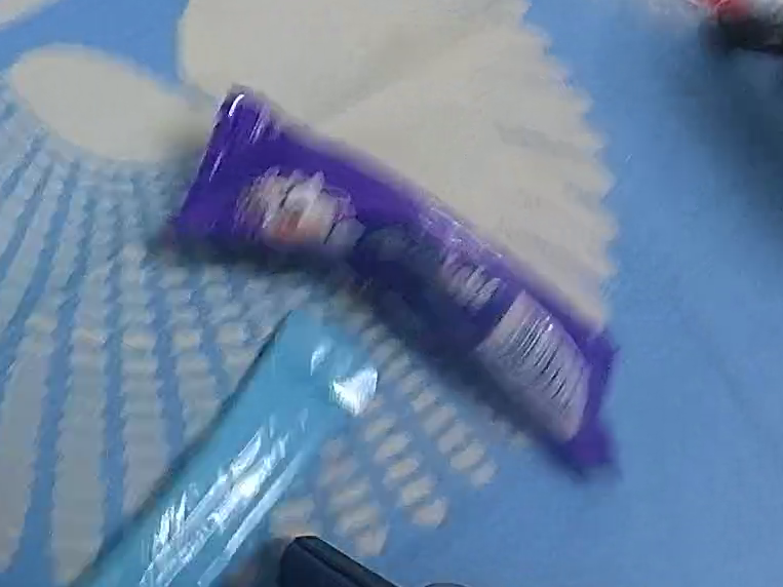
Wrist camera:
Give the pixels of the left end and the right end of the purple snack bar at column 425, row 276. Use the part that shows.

column 203, row 136 and column 631, row 433

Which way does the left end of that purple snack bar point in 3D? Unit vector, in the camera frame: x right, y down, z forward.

[-0.82, -0.53, -0.20]

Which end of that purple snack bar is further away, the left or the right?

The right end

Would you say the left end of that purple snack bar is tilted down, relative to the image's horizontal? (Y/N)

N

